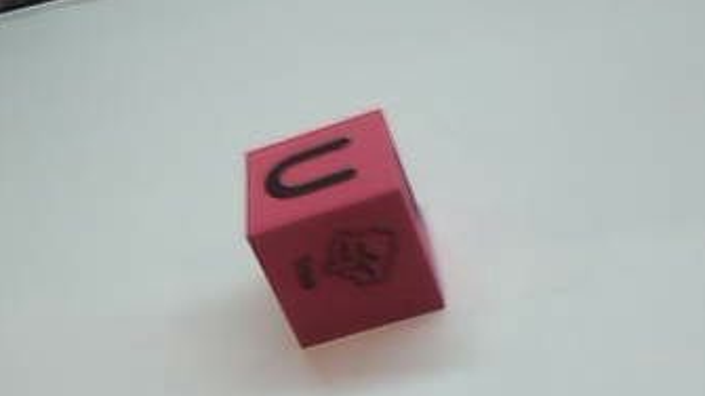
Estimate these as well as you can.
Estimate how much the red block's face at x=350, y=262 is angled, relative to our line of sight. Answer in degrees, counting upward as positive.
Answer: -38
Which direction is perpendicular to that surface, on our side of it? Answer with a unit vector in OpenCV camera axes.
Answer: (0.08, 0.56, -0.82)
